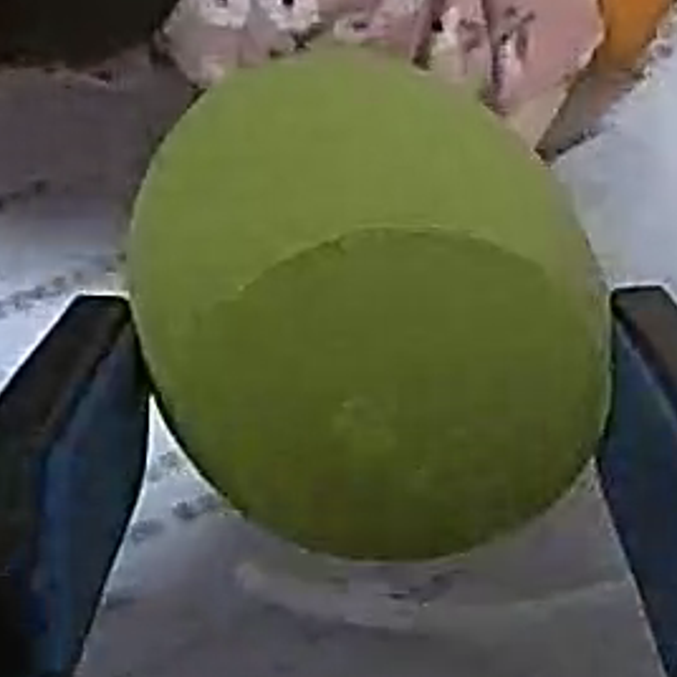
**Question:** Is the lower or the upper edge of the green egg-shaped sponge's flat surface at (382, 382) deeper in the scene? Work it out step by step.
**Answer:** Normal (right, down, forward): x=-0.02, y=0.37, z=-0.93
Result: Lower.

